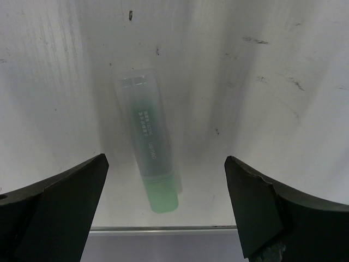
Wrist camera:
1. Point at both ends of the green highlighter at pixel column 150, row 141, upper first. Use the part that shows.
column 133, row 71 and column 168, row 212
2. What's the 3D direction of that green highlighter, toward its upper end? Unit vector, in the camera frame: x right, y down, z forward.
x=-0.16, y=-0.88, z=-0.45
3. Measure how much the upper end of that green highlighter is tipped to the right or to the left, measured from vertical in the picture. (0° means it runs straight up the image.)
14° left
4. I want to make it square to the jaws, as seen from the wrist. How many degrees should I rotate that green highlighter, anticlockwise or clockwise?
turn it 10° clockwise
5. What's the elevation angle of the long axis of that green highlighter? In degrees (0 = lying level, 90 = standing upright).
10°
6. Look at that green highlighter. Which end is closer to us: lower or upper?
upper
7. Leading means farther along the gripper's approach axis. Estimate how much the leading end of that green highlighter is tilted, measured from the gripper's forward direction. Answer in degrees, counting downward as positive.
-67
